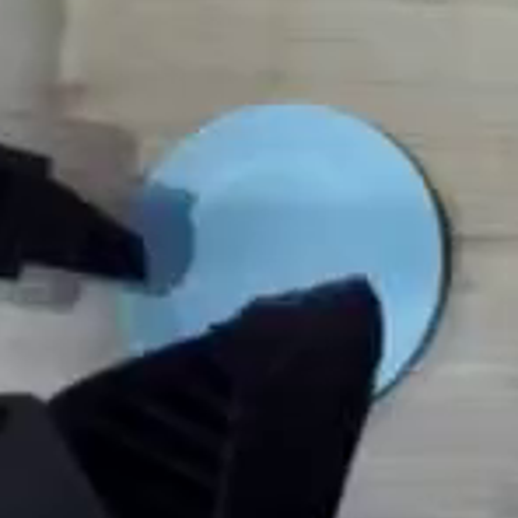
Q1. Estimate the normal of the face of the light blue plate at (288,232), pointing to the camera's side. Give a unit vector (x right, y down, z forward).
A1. (-0.36, -0.12, -0.92)

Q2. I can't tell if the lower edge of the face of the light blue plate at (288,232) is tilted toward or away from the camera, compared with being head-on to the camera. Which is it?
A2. Toward.

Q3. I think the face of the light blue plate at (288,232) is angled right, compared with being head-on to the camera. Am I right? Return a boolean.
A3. False

